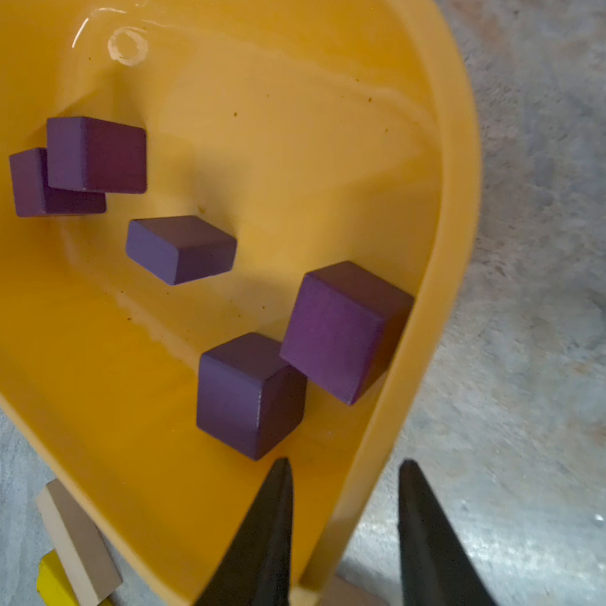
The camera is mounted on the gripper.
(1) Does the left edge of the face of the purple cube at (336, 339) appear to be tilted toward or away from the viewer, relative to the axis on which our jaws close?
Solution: Away from the viewer
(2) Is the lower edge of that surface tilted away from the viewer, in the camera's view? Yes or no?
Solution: Yes
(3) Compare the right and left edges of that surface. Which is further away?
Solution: The left edge
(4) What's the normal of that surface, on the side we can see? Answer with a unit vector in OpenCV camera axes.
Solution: x=-0.38, y=0.16, z=-0.91
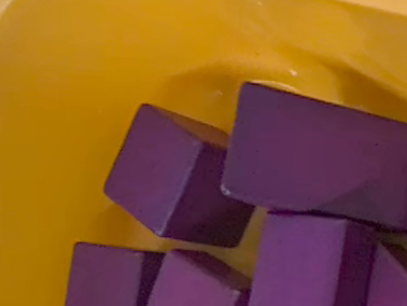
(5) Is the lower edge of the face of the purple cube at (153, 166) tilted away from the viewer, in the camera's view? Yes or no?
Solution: No
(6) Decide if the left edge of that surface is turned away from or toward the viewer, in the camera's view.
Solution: Away from the viewer
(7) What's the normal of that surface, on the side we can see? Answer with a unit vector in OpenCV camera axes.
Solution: x=-0.72, y=-0.18, z=-0.67
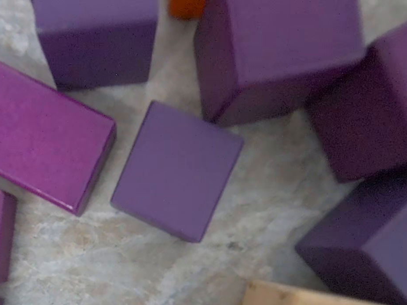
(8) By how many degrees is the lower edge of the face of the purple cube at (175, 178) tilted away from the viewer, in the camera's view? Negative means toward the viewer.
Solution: -9
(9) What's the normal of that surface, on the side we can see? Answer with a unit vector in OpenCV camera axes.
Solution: x=0.22, y=-0.23, z=-0.95
